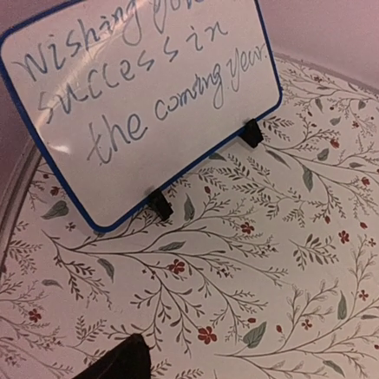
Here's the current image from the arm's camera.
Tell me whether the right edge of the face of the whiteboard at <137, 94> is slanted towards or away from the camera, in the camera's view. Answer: away
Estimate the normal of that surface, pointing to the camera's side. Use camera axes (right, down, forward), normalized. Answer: [0.54, 0.22, -0.81]
